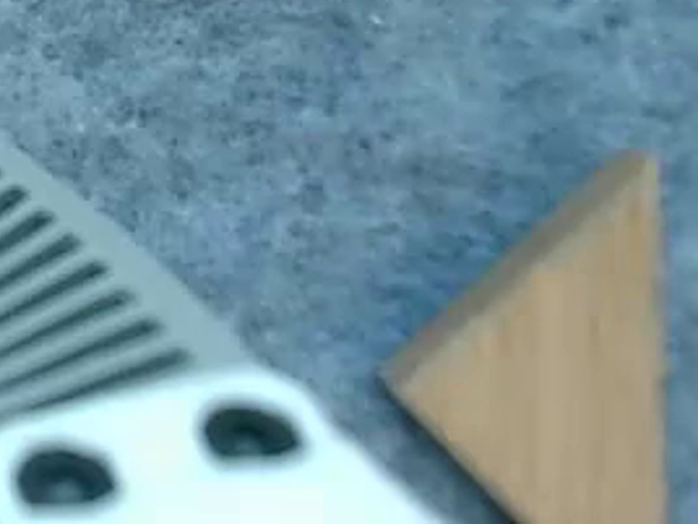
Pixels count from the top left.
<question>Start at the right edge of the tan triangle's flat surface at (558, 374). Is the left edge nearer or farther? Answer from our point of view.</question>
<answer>Nearer</answer>
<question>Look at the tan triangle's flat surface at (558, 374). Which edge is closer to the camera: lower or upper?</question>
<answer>Upper</answer>
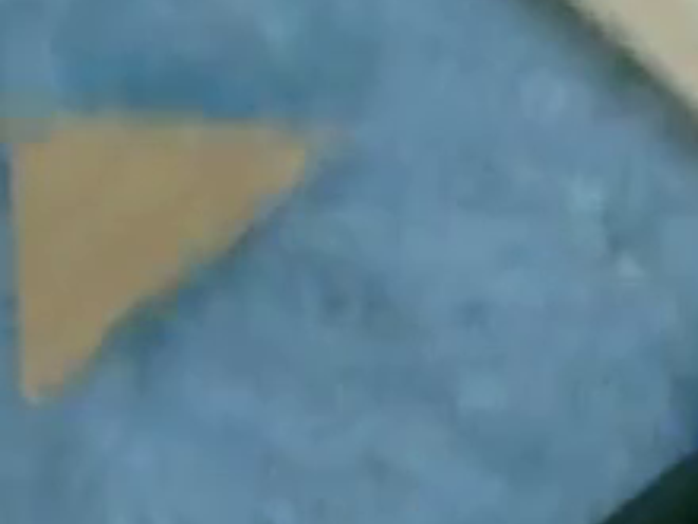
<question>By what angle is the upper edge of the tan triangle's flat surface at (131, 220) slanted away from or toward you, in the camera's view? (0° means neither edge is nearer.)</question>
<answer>19° toward</answer>
